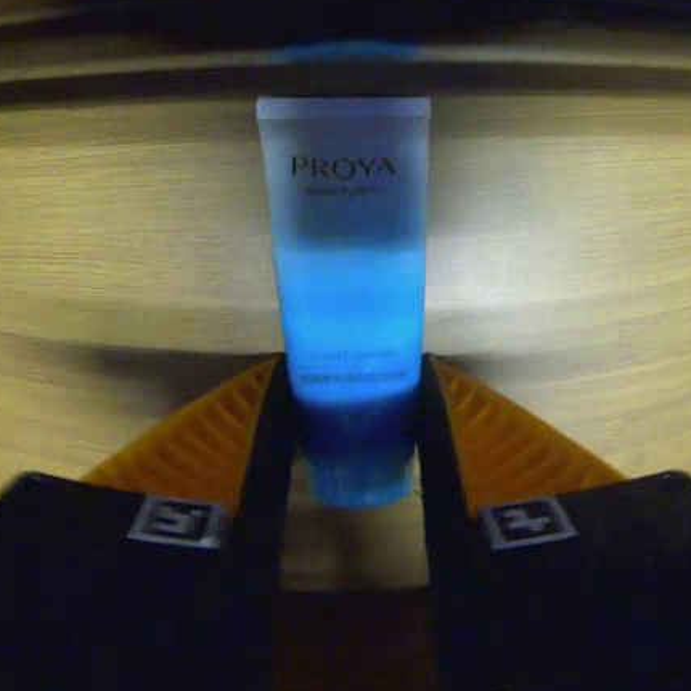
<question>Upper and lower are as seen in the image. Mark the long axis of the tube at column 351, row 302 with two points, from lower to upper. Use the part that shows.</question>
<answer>column 363, row 507 and column 341, row 94</answer>
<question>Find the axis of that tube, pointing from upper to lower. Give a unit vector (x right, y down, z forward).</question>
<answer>x=0.04, y=0.83, z=0.56</answer>
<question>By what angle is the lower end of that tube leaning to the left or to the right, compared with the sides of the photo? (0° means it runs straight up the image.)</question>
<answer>To the right by 3°.</answer>
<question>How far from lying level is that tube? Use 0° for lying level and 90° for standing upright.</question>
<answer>16°.</answer>
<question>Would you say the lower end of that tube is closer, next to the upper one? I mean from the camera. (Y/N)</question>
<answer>N</answer>
